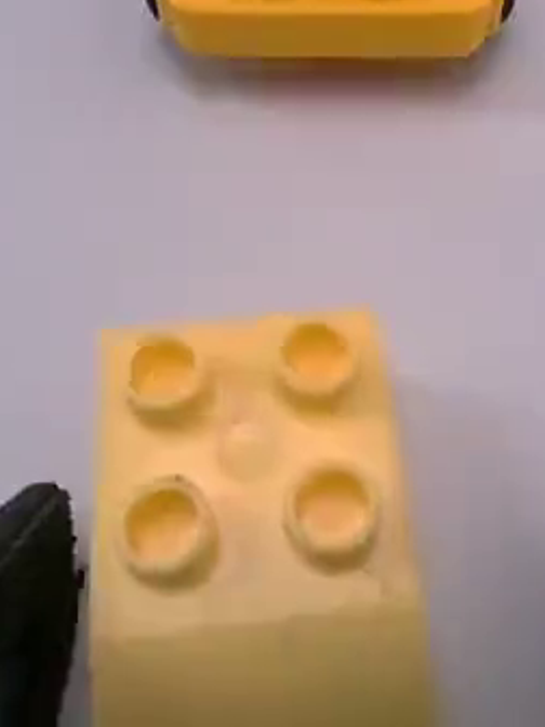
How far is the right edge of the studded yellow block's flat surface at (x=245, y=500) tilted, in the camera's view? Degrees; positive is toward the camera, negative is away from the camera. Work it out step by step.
Normal (right, down, forward): (-0.02, -0.42, -0.91)
Result: 3
